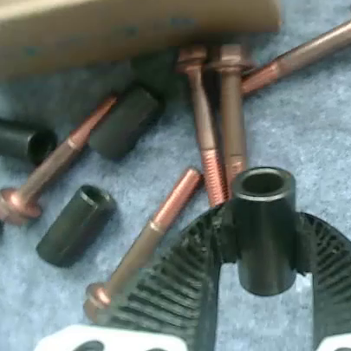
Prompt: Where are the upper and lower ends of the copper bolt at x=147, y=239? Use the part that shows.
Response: x=199, y=171 and x=87, y=318

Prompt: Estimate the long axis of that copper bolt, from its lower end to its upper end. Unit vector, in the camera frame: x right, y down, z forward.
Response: x=0.58, y=-0.79, z=-0.17

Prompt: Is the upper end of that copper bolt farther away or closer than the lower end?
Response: closer

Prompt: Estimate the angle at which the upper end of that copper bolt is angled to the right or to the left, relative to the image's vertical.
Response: 37° to the right

